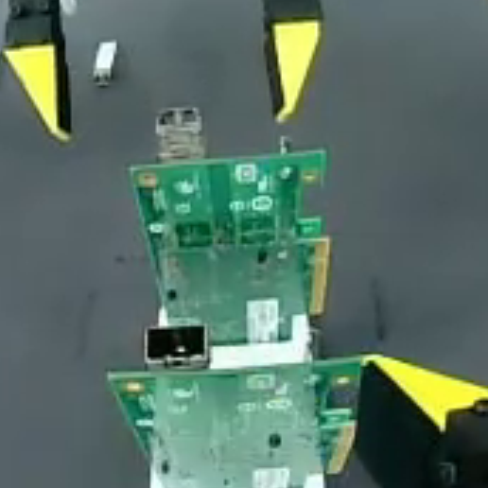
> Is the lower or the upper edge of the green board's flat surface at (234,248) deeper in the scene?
lower
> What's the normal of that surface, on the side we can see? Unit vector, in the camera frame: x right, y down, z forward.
x=0.07, y=0.78, z=-0.63
